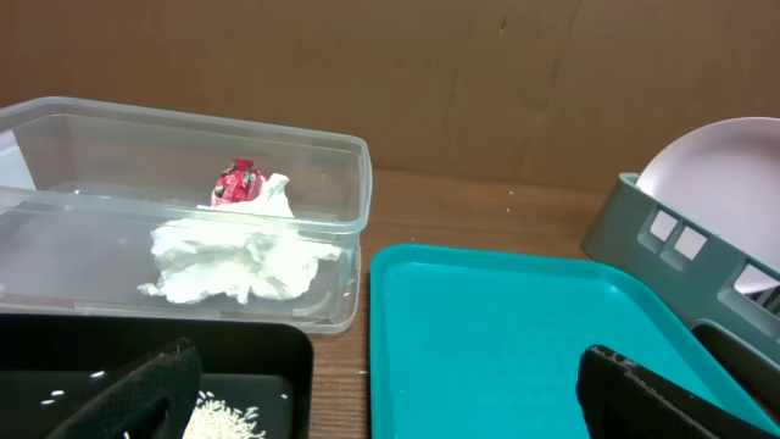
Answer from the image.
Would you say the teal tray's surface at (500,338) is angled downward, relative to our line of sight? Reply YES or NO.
NO
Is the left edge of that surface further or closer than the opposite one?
closer
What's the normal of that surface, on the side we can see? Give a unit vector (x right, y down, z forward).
x=0.16, y=-0.85, z=-0.50
